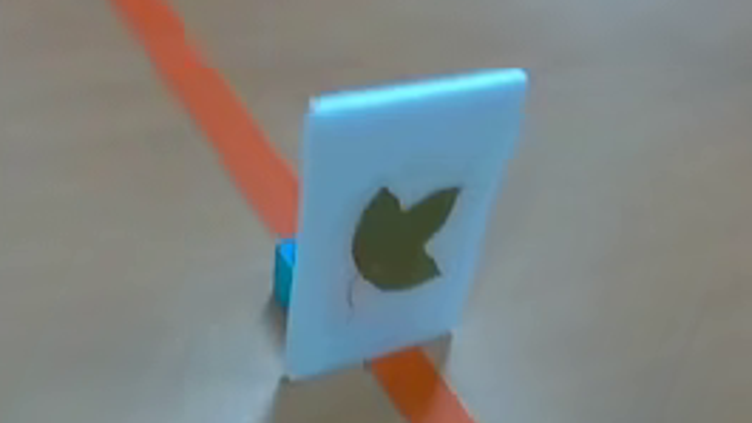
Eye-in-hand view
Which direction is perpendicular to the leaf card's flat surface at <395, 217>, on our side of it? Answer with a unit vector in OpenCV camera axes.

x=0.48, y=0.56, z=-0.67

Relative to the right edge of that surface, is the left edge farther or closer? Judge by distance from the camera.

closer

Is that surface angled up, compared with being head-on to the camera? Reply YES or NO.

NO

